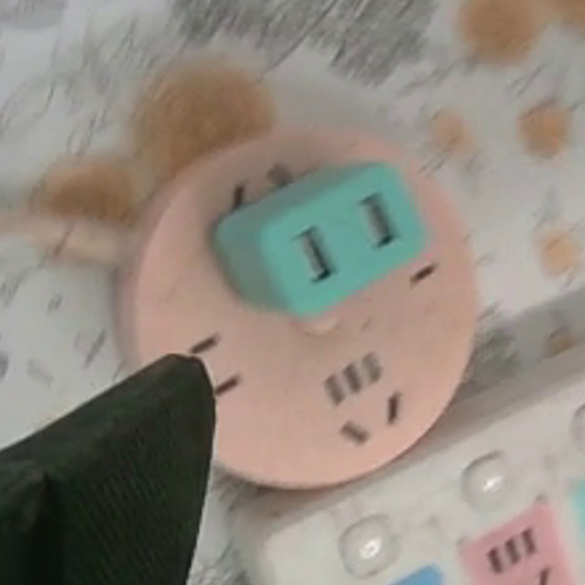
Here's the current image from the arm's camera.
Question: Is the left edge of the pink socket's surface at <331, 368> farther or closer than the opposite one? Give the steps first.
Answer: Normal (right, down, forward): (0.31, 0.05, -0.95)
Result: closer

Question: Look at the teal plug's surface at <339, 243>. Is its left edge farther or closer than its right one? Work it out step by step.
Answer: Normal (right, down, forward): (0.33, 0.10, -0.94)
Result: closer

